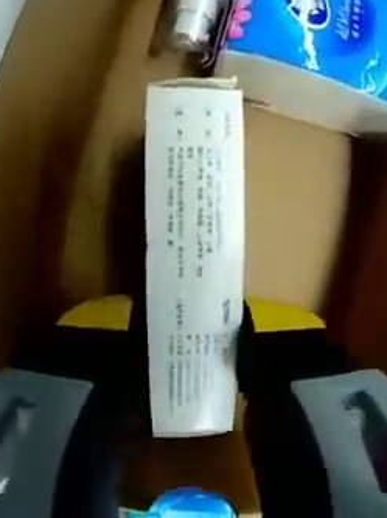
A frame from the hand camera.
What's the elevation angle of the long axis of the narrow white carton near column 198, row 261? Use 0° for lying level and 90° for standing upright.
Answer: 1°.
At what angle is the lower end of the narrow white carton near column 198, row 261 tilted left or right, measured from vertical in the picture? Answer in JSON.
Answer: {"direction": "left", "degrees": 1}
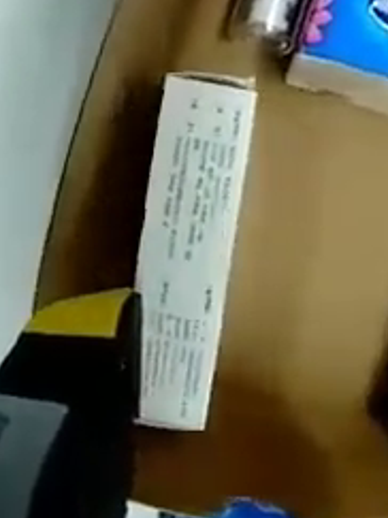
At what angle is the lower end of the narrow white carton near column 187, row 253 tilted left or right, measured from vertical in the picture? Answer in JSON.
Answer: {"direction": "left", "degrees": 6}
